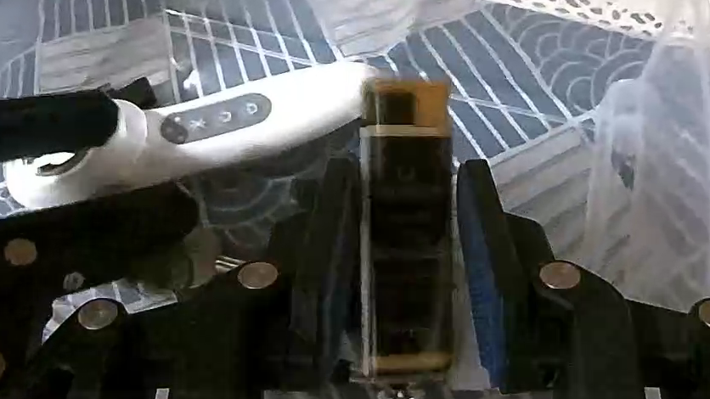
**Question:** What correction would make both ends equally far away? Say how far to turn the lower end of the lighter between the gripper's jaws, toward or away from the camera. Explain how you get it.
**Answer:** Ends: lower x=409, y=380; upper x=404, y=78
Axis, upper to lower (right, down, forward): x=-0.02, y=0.97, z=-0.24
Result: Turn it 12 deg away from the camera

